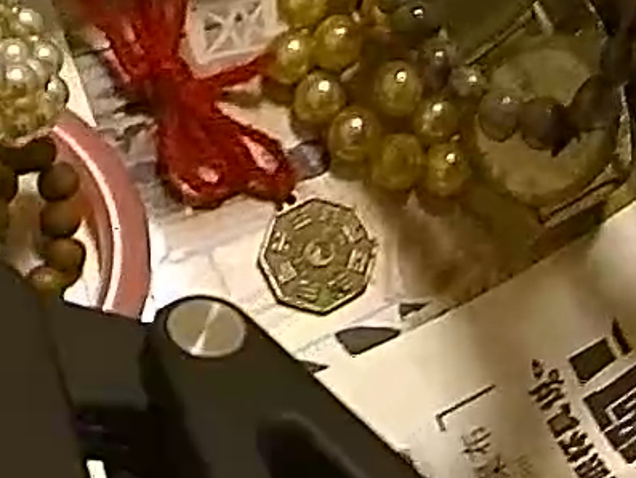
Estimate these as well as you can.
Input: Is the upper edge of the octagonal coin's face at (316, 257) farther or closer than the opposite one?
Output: farther
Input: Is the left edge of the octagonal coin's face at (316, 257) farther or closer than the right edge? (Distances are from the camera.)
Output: closer
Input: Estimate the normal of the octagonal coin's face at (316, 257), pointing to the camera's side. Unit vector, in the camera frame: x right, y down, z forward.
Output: [0.23, -0.41, -0.88]
